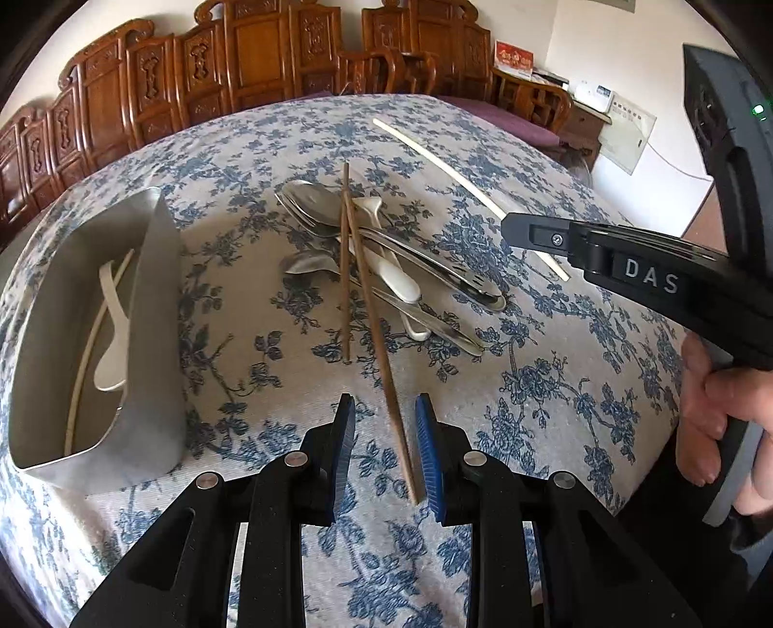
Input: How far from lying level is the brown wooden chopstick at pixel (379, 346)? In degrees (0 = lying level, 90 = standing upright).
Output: 6 degrees
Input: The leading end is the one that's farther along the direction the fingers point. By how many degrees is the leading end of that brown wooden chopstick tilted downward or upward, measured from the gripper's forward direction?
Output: 47 degrees up
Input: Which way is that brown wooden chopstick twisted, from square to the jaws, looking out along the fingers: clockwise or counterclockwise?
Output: CCW
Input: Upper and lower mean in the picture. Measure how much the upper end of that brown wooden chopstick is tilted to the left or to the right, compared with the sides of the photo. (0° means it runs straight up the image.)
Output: 12 degrees left
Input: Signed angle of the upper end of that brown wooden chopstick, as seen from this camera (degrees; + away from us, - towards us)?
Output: 33
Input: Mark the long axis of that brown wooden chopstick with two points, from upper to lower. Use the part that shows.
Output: (346, 187) and (415, 504)
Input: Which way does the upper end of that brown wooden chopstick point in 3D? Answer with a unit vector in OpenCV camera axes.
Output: (-0.20, -0.85, 0.49)
